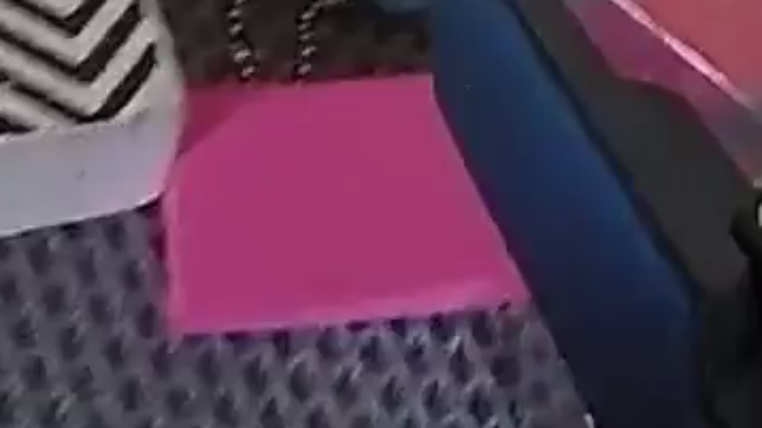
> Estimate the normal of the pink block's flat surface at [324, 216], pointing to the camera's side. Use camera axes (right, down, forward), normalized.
[0.14, -0.30, -0.94]
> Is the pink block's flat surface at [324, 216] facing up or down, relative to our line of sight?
up
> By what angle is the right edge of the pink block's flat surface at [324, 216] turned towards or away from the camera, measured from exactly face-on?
6° away from the camera
